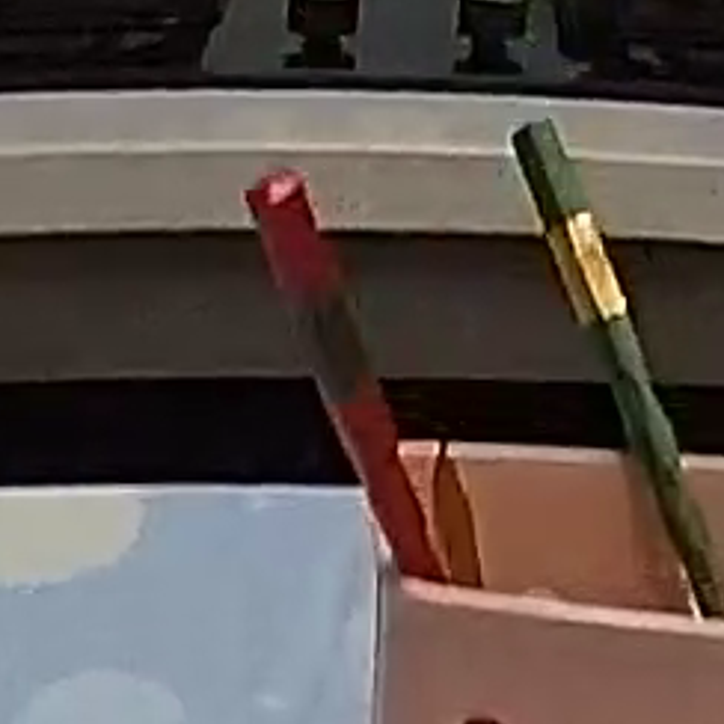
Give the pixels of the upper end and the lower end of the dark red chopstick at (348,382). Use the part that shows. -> (270,174) and (428,591)
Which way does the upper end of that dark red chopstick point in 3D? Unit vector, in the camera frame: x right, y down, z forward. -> (-0.29, -0.78, -0.55)
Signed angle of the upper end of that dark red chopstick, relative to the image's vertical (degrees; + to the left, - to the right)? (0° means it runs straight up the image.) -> 21
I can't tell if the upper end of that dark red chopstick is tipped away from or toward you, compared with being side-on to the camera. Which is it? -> toward
